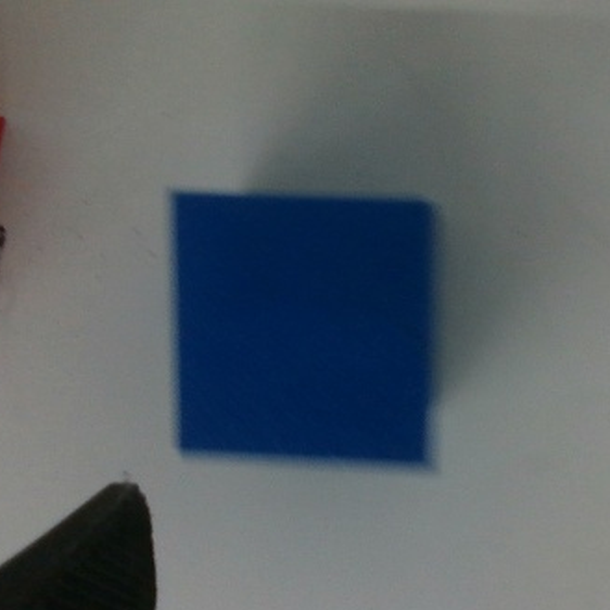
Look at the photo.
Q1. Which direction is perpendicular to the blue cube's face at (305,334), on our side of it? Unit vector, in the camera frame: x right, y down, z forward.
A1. x=-0.10, y=0.03, z=-0.99

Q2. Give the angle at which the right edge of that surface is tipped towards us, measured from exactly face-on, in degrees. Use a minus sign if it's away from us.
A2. 6

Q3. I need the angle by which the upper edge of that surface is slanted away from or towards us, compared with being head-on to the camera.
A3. 4 degrees towards

